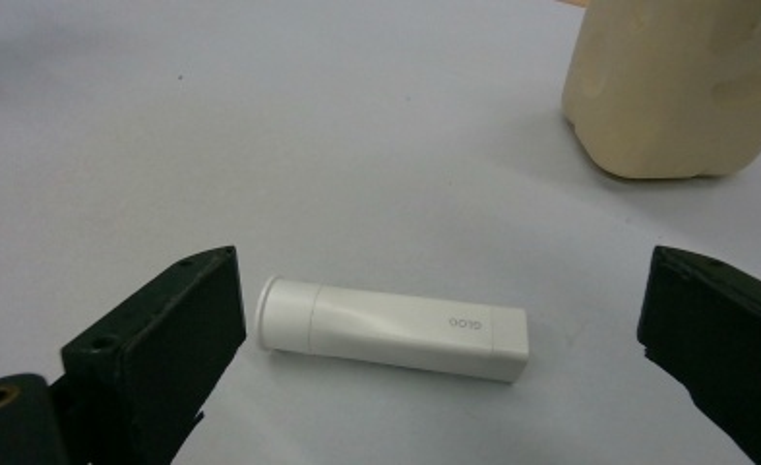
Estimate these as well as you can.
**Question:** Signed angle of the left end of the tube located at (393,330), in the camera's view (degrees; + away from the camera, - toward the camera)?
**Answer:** 2

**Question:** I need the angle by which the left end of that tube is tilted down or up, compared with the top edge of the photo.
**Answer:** 9 degrees up

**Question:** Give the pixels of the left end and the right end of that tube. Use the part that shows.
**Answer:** (257,310) and (530,350)

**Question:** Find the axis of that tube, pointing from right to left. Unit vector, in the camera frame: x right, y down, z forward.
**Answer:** (-0.99, -0.14, 0.10)

